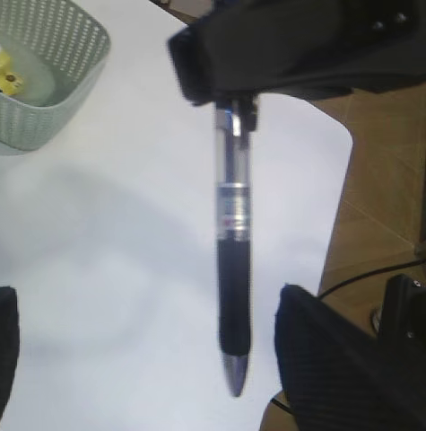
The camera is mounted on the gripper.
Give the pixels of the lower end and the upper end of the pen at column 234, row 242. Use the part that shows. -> column 237, row 396 and column 232, row 97
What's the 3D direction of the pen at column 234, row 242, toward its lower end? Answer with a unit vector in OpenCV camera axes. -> (0.02, 0.97, 0.26)
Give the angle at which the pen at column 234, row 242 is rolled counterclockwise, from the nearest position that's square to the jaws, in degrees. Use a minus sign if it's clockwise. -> 4
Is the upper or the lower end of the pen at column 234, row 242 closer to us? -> upper
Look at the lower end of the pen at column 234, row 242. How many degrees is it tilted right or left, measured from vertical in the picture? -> right by 1°
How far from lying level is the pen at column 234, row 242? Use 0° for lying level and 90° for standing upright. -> 38°
